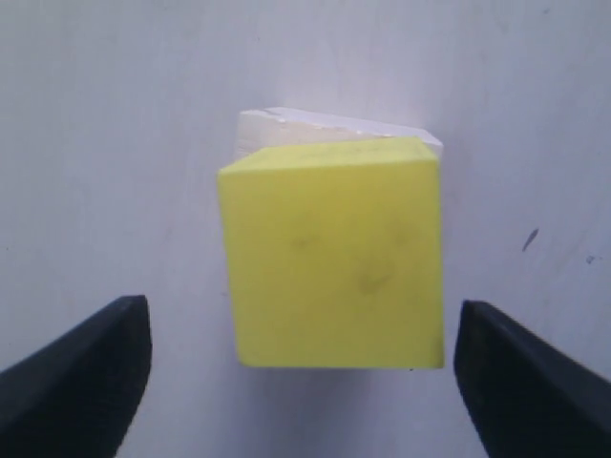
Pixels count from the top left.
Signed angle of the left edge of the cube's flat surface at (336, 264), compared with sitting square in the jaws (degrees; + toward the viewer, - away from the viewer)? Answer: -6
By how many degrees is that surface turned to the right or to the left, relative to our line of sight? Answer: 3 degrees left
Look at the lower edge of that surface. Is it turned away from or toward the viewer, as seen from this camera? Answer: away
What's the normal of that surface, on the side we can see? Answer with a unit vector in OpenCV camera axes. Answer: x=-0.10, y=0.27, z=-0.96
